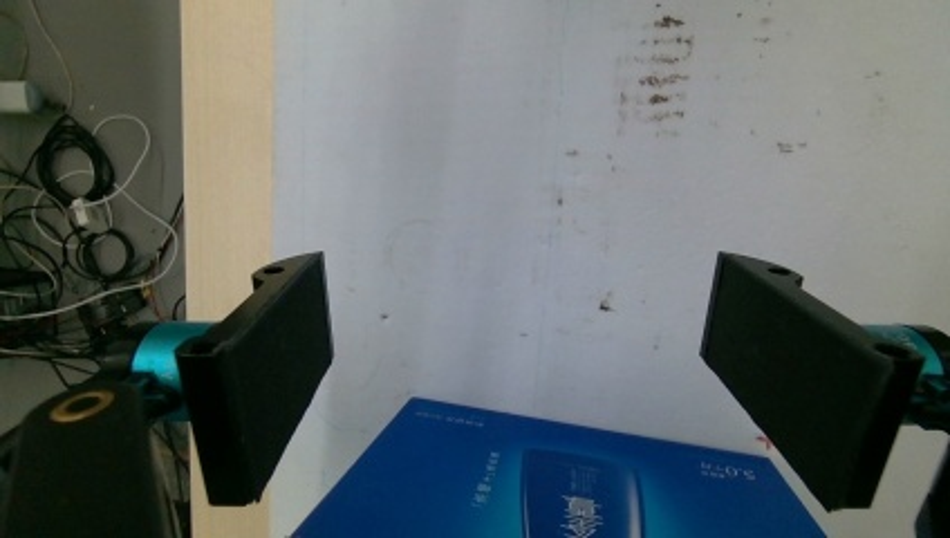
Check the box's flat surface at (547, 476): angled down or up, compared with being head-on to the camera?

Up.

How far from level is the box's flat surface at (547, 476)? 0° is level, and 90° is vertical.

90 degrees.

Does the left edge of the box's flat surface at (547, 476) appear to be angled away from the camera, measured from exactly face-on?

No.

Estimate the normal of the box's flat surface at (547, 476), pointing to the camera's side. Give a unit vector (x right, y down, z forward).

x=0.10, y=-0.98, z=-0.15

